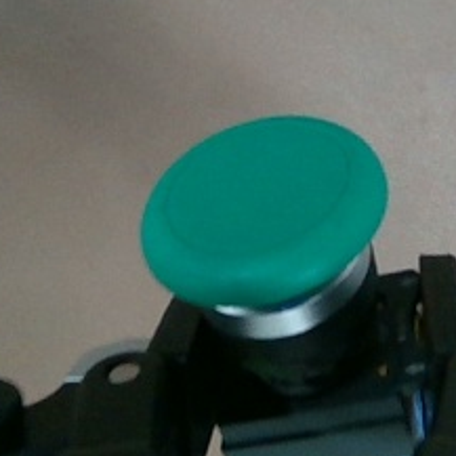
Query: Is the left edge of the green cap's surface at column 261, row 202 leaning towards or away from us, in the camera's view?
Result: Away from us
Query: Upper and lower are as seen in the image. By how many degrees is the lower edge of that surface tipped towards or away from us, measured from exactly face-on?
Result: Towards us by 46°
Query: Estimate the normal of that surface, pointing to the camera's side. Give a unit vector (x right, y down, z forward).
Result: (-0.21, -0.69, -0.70)
